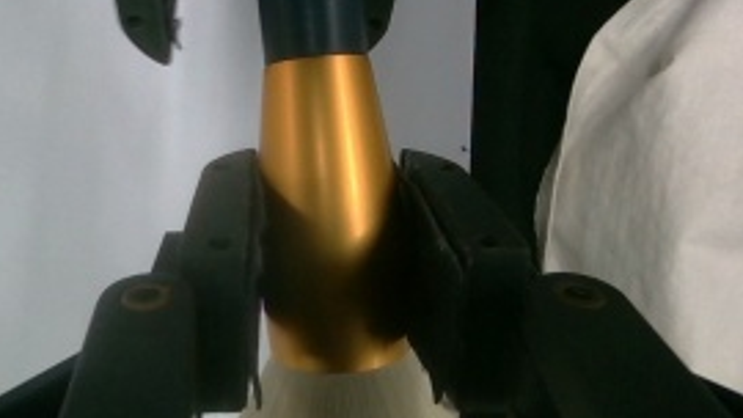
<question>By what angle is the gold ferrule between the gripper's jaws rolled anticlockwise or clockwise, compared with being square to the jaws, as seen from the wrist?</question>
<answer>2 deg anticlockwise</answer>
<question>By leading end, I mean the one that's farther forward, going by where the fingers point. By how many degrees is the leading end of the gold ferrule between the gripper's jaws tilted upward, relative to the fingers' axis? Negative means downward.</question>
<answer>68</answer>
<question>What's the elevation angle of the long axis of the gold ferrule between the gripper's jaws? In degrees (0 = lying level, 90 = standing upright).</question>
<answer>5 deg</answer>
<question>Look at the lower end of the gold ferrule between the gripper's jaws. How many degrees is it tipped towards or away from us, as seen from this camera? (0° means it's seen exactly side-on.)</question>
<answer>1 deg away from us</answer>
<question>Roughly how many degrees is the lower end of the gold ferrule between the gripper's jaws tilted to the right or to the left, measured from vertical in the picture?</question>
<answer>2 deg to the right</answer>
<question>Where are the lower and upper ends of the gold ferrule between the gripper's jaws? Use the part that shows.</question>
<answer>(334, 370) and (322, 56)</answer>
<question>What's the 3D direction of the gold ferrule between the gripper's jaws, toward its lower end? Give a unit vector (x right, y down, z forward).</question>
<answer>[0.04, 1.00, 0.01]</answer>
